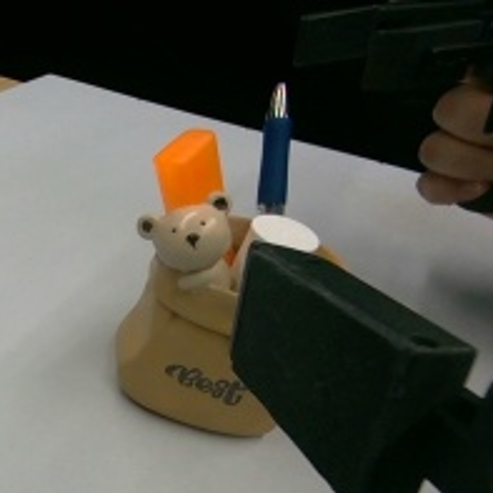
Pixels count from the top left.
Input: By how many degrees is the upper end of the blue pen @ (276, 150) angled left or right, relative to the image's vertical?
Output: 5° right
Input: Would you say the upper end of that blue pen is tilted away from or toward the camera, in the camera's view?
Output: Away from the camera
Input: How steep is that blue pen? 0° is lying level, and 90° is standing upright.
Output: 49°
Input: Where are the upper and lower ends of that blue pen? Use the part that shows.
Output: (281, 83) and (271, 213)
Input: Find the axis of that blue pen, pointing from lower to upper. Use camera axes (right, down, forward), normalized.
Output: [0.06, -0.98, 0.18]
